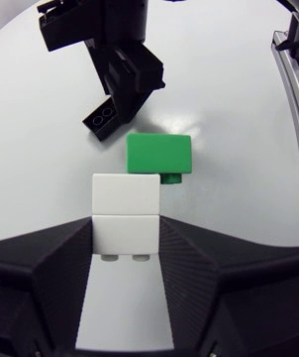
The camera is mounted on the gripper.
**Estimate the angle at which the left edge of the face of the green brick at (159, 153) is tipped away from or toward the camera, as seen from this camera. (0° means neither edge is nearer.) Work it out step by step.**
Normal (right, down, forward): [0.03, -0.08, -1.00]
Result: 4 degrees toward.

